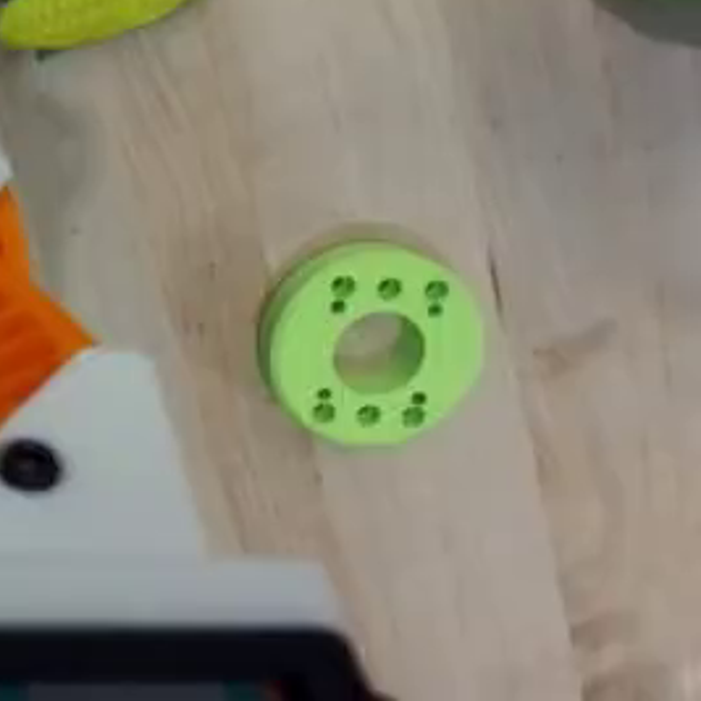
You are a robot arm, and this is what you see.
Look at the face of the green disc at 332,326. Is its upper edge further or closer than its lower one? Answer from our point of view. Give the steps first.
Normal (right, down, forward): x=0.41, y=0.34, z=-0.85
Result: Closer.
